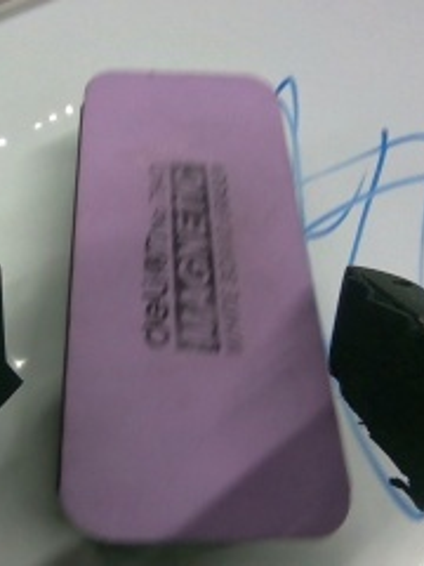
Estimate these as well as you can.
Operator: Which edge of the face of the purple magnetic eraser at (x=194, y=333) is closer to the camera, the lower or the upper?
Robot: lower
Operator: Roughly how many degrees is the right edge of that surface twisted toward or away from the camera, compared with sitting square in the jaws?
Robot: 3° away
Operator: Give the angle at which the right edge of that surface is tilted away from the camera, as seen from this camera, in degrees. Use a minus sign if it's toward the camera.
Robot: 11
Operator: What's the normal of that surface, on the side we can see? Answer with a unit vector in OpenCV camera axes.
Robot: (0.20, -0.43, -0.88)
